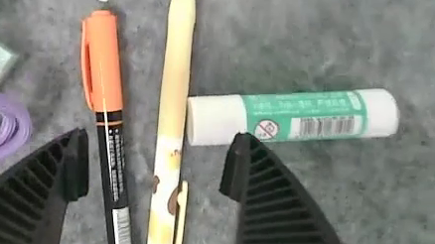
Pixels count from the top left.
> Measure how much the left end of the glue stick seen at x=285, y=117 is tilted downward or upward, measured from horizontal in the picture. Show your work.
Ends: left x=186, y=120; right x=399, y=114
Result: downward by 2 deg
